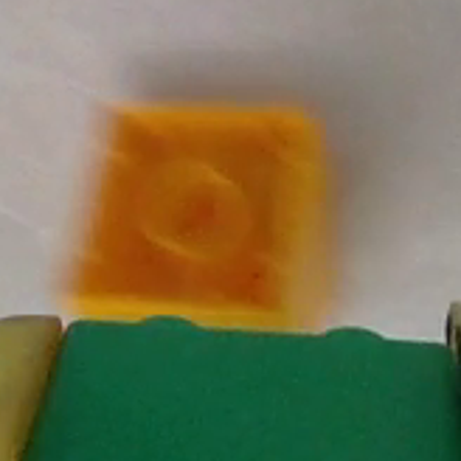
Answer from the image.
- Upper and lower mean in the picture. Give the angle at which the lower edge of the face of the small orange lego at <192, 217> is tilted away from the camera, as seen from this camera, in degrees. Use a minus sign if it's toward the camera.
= -29
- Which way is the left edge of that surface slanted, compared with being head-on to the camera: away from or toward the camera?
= Away
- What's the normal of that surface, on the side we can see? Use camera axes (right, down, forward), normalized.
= x=-0.24, y=-0.46, z=-0.86
